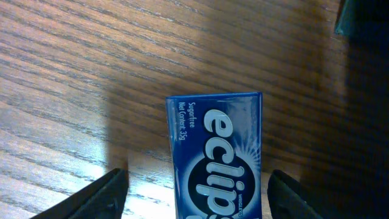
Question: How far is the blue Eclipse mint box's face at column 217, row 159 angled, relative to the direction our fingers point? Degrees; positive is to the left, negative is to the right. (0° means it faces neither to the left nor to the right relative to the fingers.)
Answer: -1

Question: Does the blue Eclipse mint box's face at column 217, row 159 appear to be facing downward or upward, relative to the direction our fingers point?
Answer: Upward

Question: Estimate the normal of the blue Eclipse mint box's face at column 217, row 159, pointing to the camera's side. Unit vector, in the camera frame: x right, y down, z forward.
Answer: [0.02, 0.06, -1.00]

